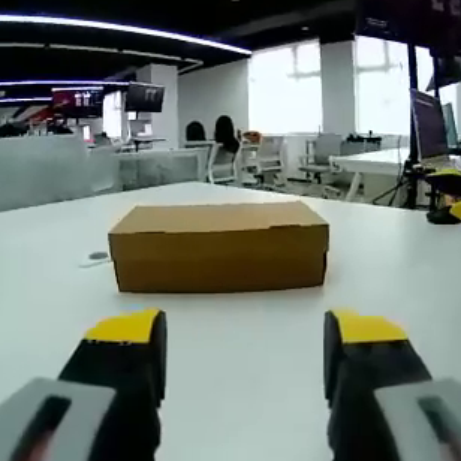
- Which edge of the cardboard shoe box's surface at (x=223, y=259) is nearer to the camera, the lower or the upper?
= Upper
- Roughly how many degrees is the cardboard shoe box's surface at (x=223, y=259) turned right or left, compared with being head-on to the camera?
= 1° right
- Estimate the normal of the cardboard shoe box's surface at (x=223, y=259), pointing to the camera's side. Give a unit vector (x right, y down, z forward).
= [0.03, 0.36, -0.93]
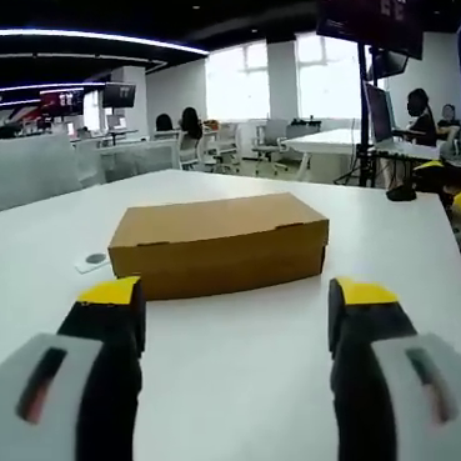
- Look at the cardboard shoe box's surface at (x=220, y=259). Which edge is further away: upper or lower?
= Lower
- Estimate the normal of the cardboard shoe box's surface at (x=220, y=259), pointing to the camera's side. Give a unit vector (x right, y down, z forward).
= [0.19, 0.45, -0.88]
